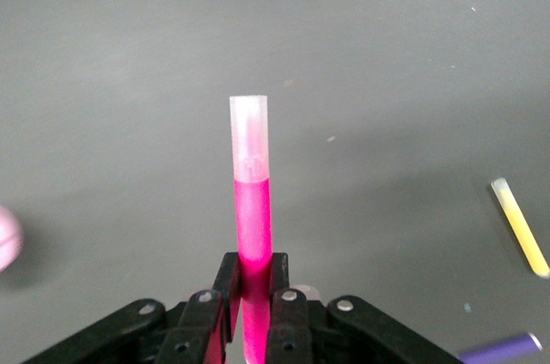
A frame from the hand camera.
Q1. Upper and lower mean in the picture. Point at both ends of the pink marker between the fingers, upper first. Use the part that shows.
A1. column 247, row 96 and column 259, row 363

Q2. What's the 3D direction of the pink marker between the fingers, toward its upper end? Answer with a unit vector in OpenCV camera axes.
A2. (-0.03, -0.97, -0.22)

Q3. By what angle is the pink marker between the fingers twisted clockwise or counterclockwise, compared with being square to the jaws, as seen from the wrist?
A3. CCW by 1°.

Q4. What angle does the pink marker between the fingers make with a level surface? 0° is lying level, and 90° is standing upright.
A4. 2°.

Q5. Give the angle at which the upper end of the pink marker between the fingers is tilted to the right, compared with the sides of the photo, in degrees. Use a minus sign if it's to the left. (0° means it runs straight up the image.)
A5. -3

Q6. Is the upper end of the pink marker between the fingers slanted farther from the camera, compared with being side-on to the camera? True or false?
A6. False.

